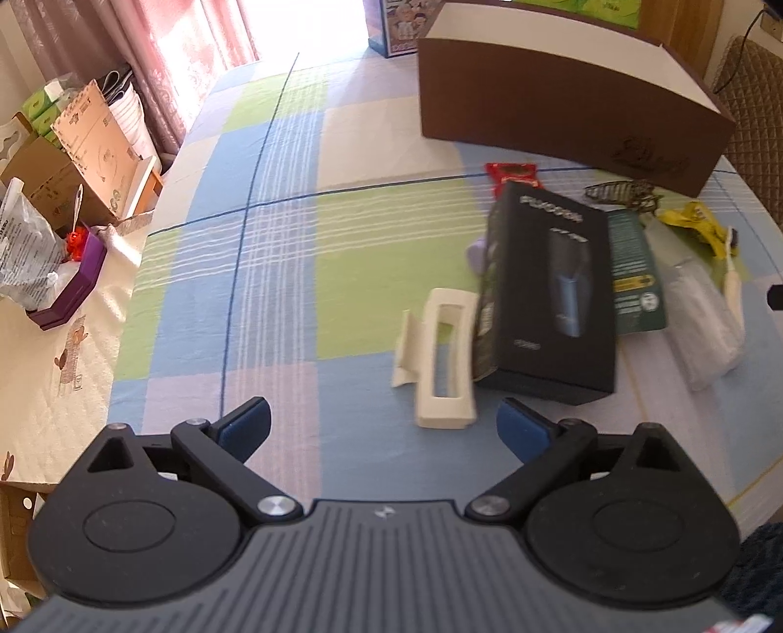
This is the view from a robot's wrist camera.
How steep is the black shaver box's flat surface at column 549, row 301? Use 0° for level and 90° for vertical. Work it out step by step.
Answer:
Normal (right, down, forward): (0.05, -0.33, -0.94)
Up: (-0.08, -0.48, -0.87)
Result: 12 deg
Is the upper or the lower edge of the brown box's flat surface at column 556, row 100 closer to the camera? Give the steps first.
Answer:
Normal (right, down, forward): (-0.23, 0.87, -0.43)
Result: the upper edge
